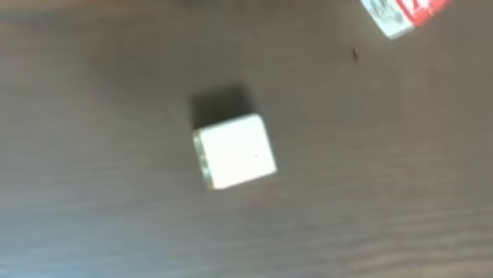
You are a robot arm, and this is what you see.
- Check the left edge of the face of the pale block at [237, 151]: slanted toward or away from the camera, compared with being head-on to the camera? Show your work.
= Normal (right, down, forward): (0.23, -0.04, -0.97)
Result: Toward the camera
